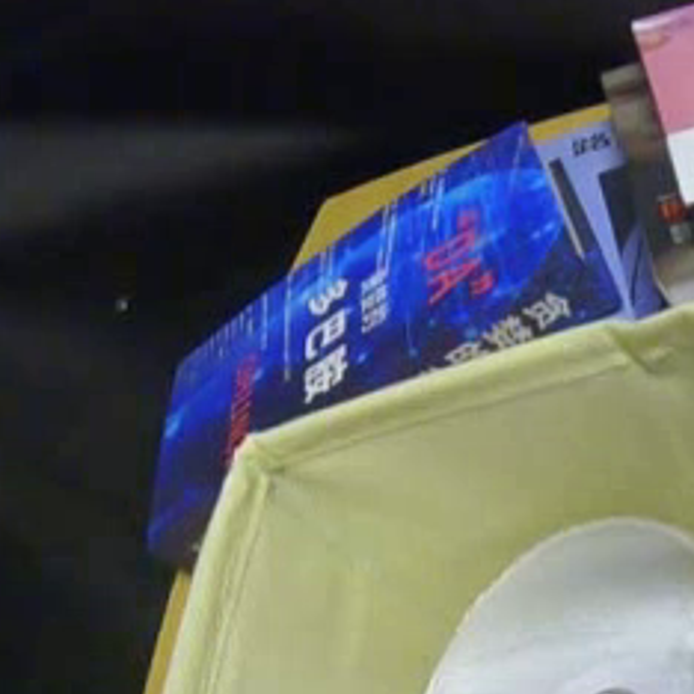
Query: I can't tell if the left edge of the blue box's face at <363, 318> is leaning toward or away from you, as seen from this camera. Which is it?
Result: Away.
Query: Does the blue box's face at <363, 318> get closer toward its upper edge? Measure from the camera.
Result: No.
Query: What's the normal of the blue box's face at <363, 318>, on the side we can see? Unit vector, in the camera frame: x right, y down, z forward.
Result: [-0.69, -0.58, -0.43]
